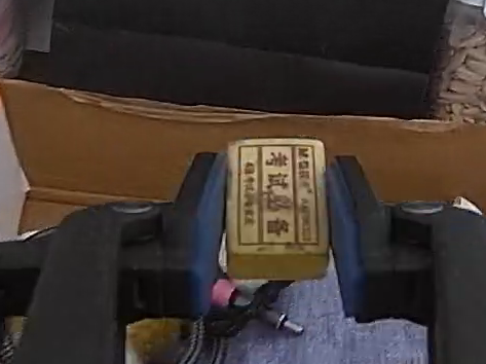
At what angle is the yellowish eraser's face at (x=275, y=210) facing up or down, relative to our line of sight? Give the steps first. Normal (right, down, forward): [-0.15, -0.51, -0.85]
Result: 29 degrees up.
